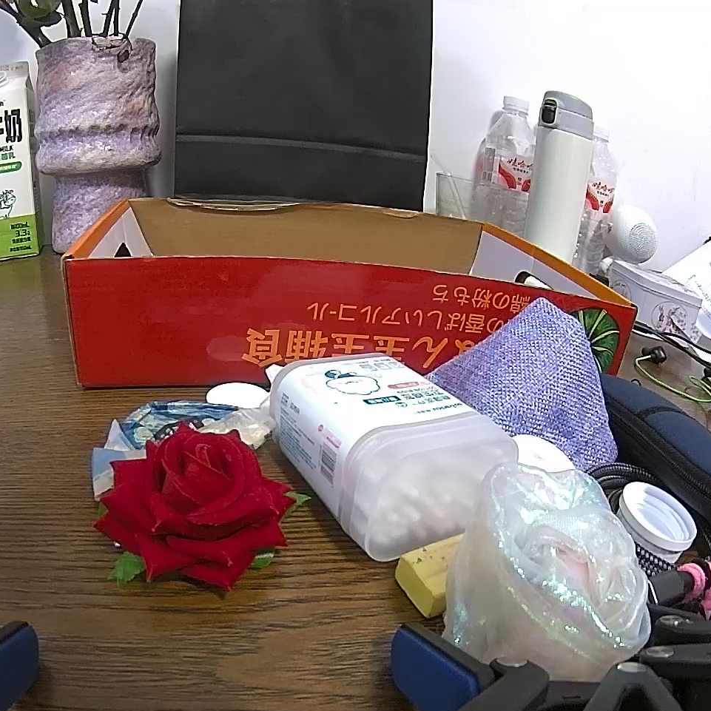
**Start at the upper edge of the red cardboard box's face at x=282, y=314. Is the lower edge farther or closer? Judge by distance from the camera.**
Farther

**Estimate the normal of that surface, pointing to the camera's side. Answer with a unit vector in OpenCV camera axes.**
(0.22, 0.46, -0.86)

